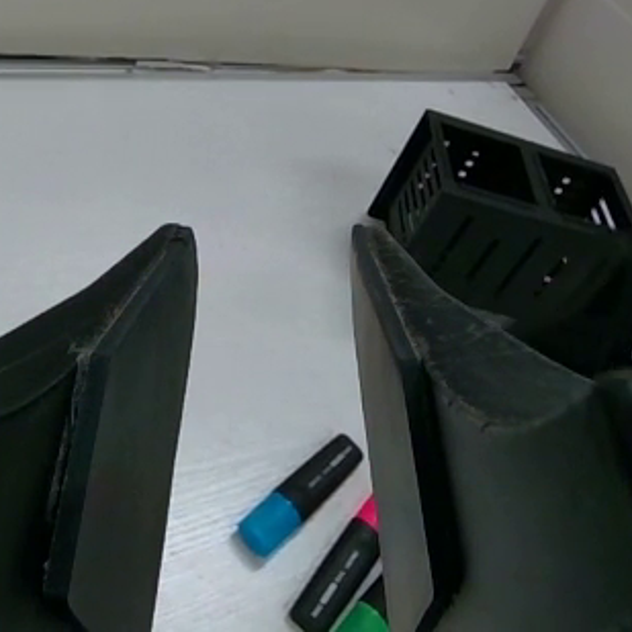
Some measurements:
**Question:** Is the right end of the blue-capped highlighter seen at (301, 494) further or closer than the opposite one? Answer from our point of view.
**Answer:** Further

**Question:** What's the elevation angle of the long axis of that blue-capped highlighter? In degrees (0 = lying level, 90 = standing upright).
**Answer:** 1°

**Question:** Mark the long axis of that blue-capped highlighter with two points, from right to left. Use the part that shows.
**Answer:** (355, 444) and (246, 546)

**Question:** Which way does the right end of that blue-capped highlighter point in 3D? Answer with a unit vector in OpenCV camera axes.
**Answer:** x=0.61, y=-0.42, z=0.67

